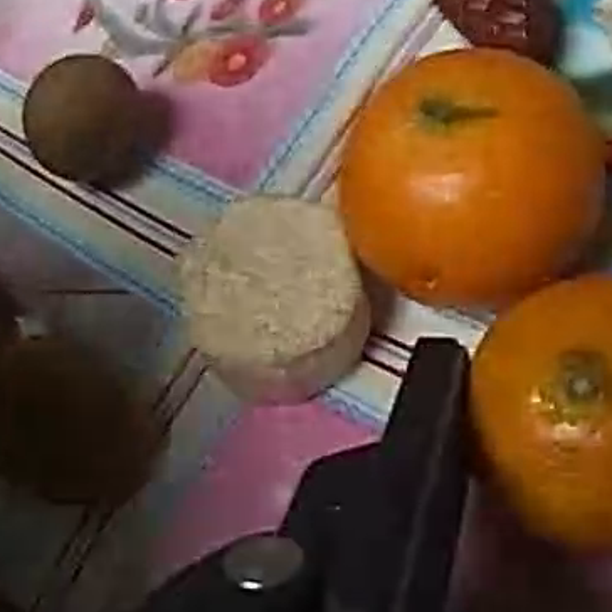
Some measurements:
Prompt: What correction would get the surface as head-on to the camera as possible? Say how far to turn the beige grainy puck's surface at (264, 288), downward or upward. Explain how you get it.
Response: Normal (right, down, forward): (-0.21, -0.38, -0.90)
Result: Turn it downward by 24 degrees

